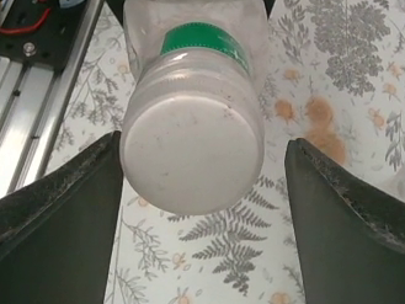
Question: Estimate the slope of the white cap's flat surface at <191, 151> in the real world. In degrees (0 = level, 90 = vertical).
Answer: 54 degrees

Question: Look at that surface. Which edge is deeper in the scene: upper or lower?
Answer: lower

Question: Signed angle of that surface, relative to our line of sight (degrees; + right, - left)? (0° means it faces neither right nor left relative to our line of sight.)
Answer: -1

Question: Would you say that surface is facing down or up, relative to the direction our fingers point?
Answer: up

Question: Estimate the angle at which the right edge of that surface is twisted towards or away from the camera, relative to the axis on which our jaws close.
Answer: away by 1 degree

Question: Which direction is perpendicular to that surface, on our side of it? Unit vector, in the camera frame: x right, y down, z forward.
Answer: (0.01, 0.50, -0.86)

